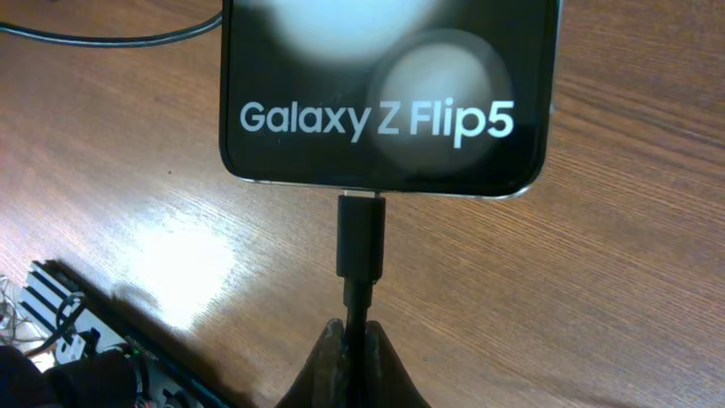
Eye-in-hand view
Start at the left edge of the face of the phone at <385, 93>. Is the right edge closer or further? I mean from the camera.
Closer.

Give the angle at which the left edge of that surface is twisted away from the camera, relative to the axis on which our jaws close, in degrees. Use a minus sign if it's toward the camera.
17

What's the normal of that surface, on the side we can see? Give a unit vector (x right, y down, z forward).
x=-0.29, y=0.06, z=-0.95

